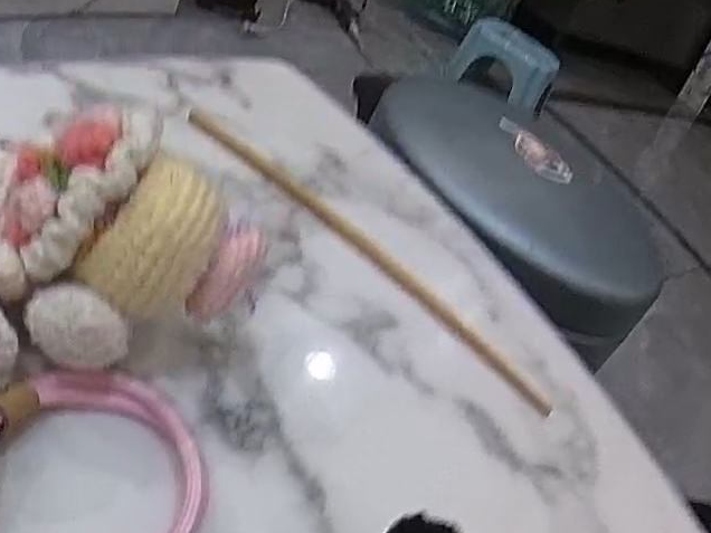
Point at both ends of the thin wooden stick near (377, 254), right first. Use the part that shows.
(549, 413) and (190, 111)
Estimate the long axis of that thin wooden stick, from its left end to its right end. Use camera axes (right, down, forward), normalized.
(0.75, 0.62, -0.22)
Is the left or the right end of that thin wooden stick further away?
the left end
